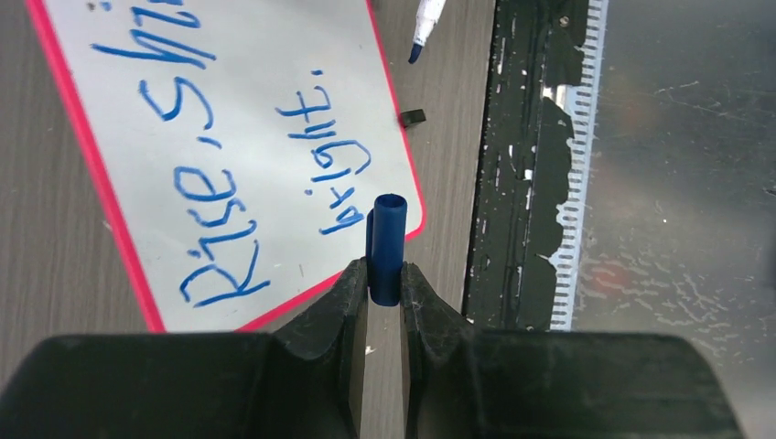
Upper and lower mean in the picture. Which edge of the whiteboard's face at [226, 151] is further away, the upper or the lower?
the upper edge
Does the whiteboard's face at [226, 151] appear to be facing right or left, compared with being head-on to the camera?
right
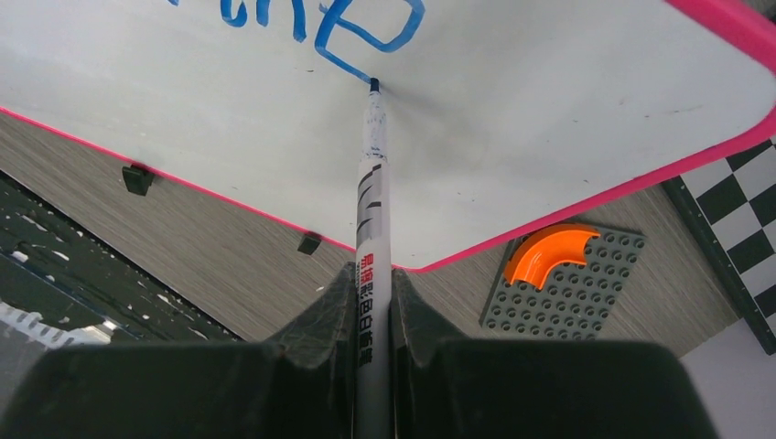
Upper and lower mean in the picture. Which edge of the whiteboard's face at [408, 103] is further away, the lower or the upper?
the lower edge
